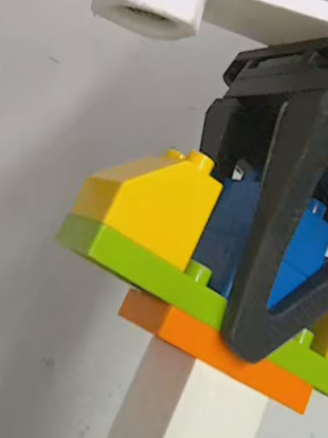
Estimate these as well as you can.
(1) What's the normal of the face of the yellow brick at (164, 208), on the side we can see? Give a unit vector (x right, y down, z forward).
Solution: (0.44, -0.11, -0.89)
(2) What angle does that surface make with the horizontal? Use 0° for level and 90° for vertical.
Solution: 30°.
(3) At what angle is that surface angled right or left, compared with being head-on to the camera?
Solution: Right by 27°.
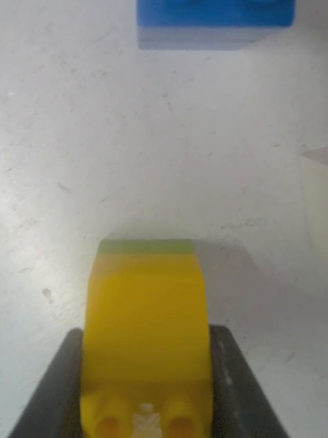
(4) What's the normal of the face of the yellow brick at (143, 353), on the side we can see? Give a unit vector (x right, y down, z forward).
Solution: (0.10, -0.24, -0.97)
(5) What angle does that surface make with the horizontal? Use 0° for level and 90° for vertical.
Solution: 37°.
